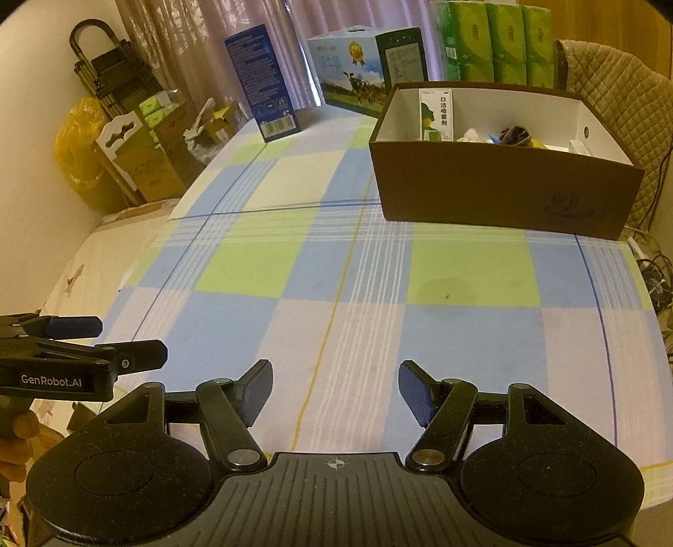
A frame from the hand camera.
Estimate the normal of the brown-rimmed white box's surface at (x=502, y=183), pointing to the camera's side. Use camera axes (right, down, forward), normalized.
(-0.27, 0.78, -0.56)
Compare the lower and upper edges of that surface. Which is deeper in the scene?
lower
